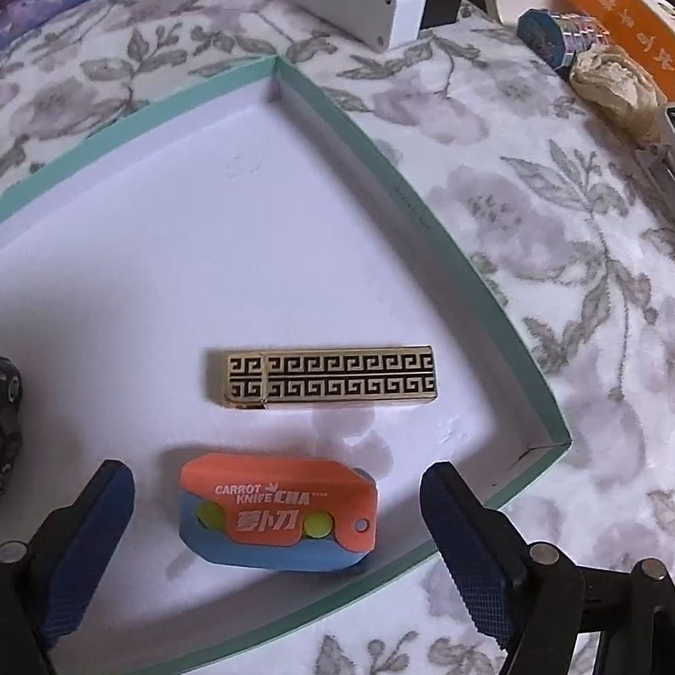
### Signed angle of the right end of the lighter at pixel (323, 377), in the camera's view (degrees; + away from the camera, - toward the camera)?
3

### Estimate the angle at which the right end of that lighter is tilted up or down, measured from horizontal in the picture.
3 degrees up

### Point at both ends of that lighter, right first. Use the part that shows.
(436, 371) and (209, 382)

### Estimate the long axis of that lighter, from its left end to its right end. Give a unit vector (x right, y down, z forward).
[1.00, -0.05, 0.09]

